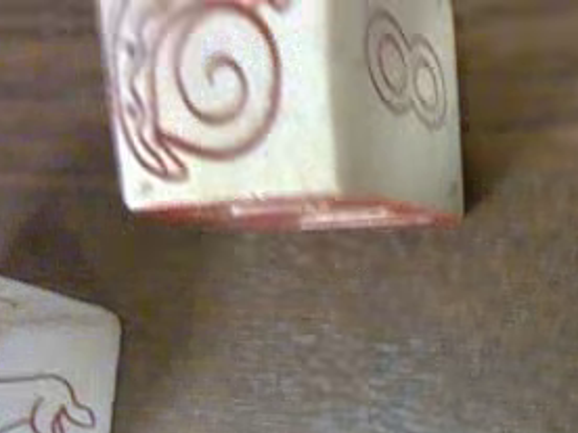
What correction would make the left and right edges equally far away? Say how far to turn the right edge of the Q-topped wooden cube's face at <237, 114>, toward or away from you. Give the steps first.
Normal (right, down, forward): (-0.61, -0.07, -0.79)
Result: Turn it 41° away from me.

